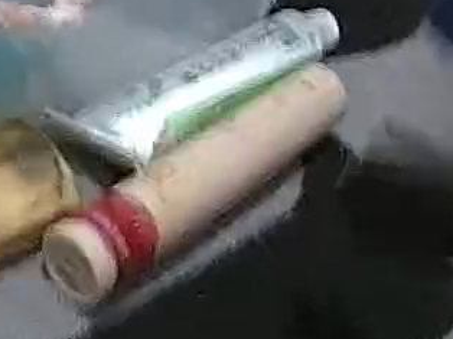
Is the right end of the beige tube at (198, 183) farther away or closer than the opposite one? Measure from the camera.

farther away

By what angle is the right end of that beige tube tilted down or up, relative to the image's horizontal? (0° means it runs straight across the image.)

up by 35°

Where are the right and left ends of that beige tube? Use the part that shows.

(341, 82) and (51, 282)

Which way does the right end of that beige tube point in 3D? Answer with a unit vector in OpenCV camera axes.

[0.60, -0.41, 0.68]

